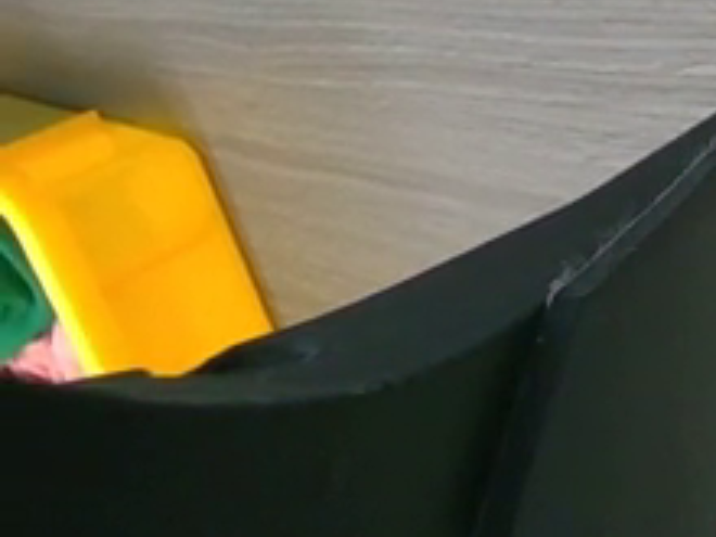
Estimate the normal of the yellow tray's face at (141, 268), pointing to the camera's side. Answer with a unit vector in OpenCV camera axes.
x=0.58, y=0.09, z=-0.81
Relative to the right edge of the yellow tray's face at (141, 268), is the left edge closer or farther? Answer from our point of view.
closer
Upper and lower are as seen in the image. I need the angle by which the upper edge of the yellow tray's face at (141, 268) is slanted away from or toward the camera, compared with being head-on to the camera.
6° toward
